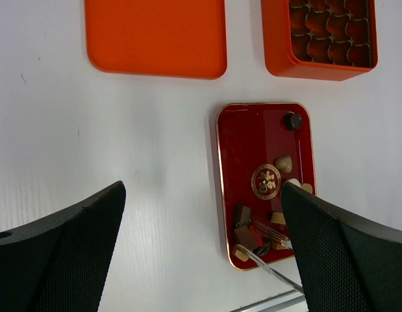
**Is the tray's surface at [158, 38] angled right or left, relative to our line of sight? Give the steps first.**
Normal (right, down, forward): [0.34, -0.02, -0.94]
Result: right

